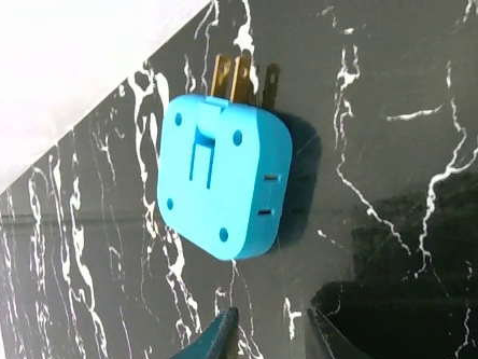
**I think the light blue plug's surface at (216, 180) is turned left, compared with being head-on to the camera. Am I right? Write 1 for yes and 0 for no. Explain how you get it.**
Normal (right, down, forward): (-0.78, 0.00, -0.63)
Result: 1

